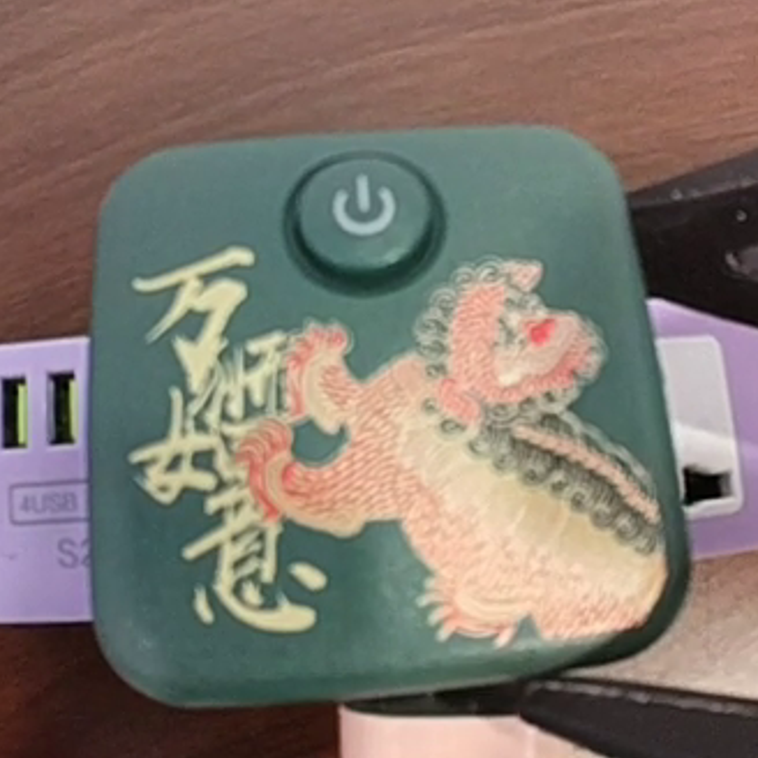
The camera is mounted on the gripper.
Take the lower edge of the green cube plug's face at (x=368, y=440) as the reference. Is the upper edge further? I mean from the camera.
yes
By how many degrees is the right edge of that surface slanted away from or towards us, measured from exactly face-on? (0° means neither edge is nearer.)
away from us by 1 deg
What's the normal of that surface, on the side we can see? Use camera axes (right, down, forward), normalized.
[0.03, -0.27, -0.96]
